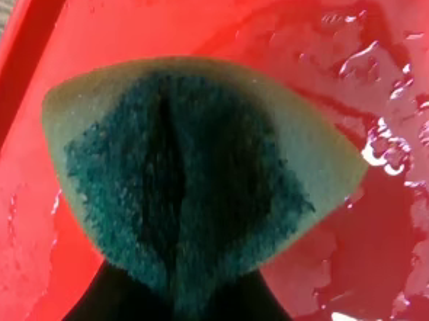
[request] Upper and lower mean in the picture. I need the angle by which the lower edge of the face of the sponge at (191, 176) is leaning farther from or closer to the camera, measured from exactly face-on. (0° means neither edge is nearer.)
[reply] Closer by 7 degrees
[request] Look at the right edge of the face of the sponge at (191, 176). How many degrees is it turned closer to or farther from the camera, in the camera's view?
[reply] Farther by 5 degrees
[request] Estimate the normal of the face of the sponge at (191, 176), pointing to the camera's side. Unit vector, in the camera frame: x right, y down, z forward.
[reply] [0.13, -0.15, -0.98]
